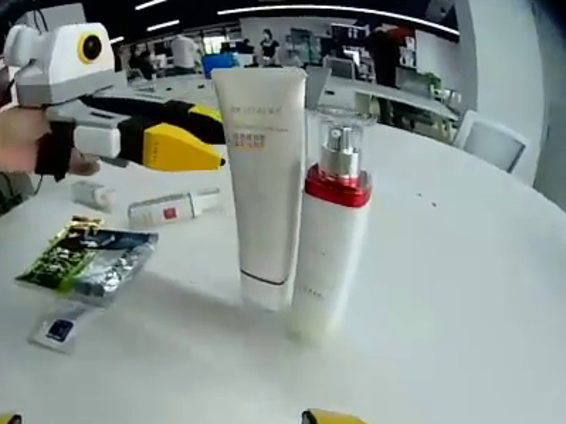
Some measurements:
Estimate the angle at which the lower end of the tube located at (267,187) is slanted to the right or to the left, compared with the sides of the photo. To the right by 3°
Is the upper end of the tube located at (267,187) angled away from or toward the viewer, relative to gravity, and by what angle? Away from the viewer by 4°
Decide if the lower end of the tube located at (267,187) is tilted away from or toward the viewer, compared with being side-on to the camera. Away from the viewer
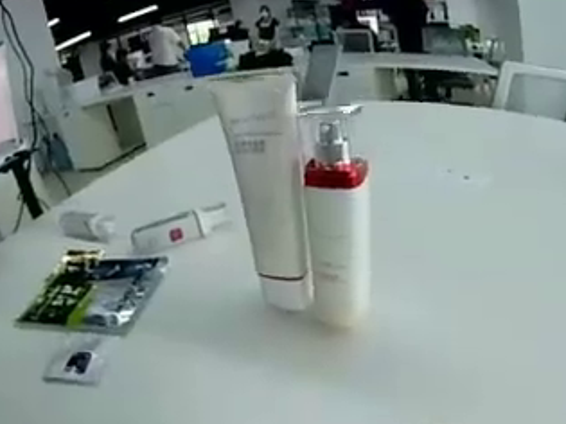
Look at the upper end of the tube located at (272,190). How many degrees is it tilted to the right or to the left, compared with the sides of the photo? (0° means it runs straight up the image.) To the left by 9°
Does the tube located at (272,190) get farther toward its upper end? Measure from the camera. No
